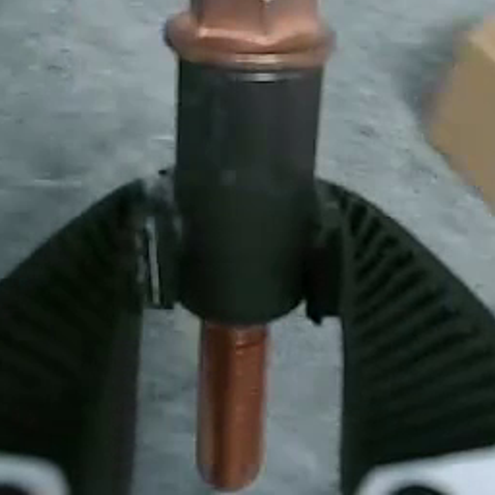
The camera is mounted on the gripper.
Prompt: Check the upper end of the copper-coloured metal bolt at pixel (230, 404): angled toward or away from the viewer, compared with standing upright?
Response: away

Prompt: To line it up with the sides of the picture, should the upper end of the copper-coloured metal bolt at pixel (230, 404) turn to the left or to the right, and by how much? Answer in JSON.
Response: {"turn": "left", "degrees": 2}

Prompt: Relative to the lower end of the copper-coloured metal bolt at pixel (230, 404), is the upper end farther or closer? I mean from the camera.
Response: closer

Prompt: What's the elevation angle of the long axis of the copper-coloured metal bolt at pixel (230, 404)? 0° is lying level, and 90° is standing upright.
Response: 71°

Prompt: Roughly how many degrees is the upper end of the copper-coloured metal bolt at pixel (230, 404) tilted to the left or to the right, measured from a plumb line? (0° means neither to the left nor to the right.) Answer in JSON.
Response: {"direction": "left", "degrees": 13}

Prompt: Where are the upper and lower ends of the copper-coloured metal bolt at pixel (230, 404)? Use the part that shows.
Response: (233, 324) and (226, 490)

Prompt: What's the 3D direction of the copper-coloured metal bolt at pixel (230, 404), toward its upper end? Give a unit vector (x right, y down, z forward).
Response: (0.03, -0.79, -0.61)

